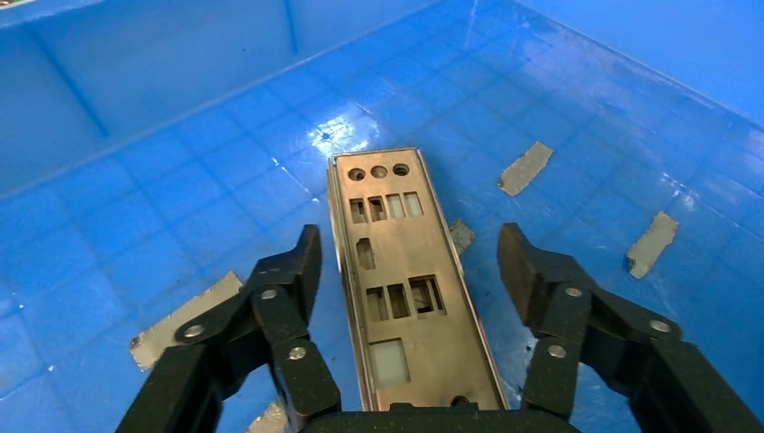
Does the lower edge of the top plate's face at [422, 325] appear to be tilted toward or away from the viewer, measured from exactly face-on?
toward
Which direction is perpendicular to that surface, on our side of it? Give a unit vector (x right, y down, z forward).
x=0.01, y=-0.59, z=-0.81
